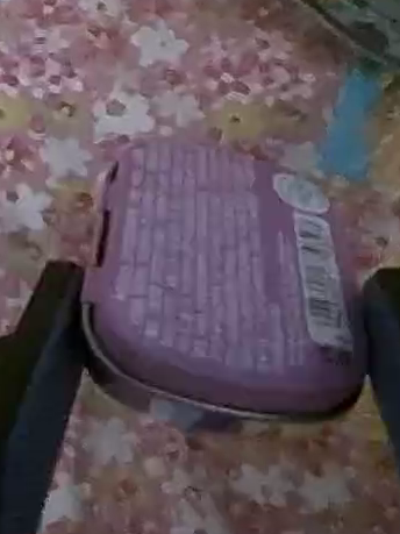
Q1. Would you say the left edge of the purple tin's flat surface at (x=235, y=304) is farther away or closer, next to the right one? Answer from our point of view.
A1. Closer

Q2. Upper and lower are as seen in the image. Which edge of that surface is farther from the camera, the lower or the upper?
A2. Upper

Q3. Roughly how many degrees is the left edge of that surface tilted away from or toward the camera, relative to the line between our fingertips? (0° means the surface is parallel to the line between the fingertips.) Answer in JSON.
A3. {"direction": "toward", "degrees": 10}

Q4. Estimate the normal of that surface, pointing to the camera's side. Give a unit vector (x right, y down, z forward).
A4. (0.17, -0.51, -0.84)

